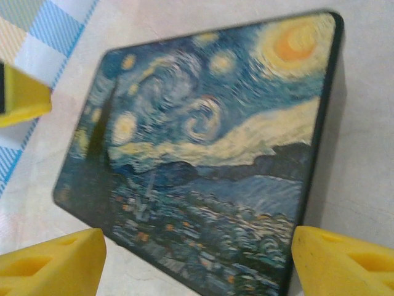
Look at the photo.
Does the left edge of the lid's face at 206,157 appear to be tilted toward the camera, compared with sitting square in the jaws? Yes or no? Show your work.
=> Normal (right, down, forward): [-0.54, -0.27, -0.80]
Line between the fingertips: [1.00, -0.01, 0.00]
Result: no
